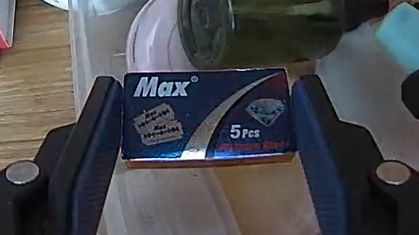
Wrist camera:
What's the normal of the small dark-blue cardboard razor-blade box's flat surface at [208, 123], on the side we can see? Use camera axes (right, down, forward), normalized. [0.01, -0.31, -0.95]
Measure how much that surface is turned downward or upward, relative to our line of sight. 17 degrees up
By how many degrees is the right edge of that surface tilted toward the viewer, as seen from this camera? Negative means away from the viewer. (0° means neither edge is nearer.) 0
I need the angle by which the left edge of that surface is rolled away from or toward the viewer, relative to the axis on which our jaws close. 0 degrees
